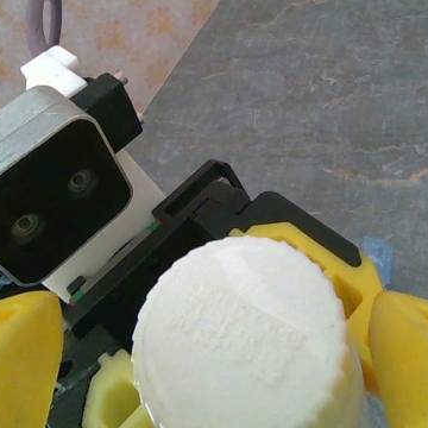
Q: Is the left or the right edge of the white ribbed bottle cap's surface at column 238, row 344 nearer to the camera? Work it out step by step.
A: Normal (right, down, forward): x=-0.19, y=-0.47, z=-0.86
Result: right
